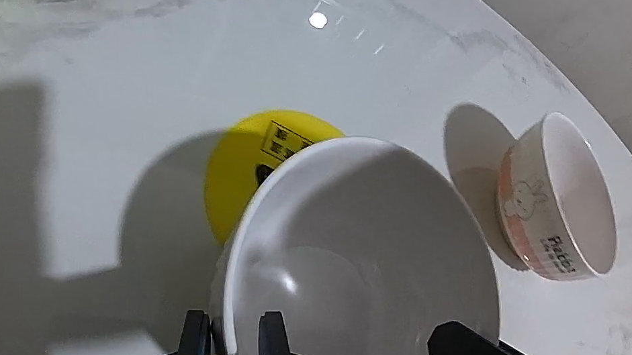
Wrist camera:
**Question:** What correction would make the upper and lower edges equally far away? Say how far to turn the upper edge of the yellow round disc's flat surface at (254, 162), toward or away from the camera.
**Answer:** Turn it 26° toward the camera.

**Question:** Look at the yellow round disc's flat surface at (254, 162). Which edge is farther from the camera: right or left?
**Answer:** Right.

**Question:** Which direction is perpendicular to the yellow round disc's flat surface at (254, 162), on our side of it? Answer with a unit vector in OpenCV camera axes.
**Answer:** x=0.48, y=-0.38, z=-0.79

